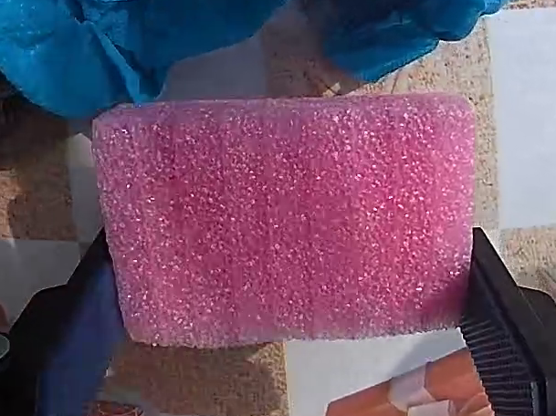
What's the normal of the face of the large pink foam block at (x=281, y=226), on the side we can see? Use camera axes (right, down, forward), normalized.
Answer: x=-0.03, y=0.30, z=-0.95
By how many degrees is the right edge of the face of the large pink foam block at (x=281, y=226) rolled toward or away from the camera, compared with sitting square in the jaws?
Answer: Toward the camera by 1 degree.
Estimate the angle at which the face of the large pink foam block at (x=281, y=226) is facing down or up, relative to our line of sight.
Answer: Down by 19 degrees.
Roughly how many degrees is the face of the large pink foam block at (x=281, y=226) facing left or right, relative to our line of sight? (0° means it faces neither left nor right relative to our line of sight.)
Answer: Left by 2 degrees.
